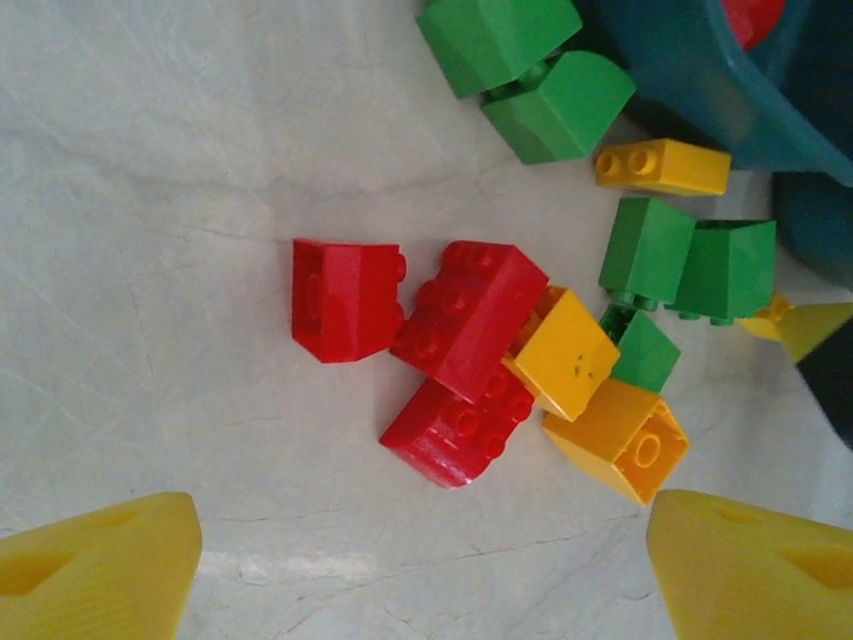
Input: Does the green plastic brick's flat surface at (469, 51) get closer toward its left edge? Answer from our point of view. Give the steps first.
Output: Normal (right, down, forward): (-0.71, 0.64, -0.28)
Result: nope
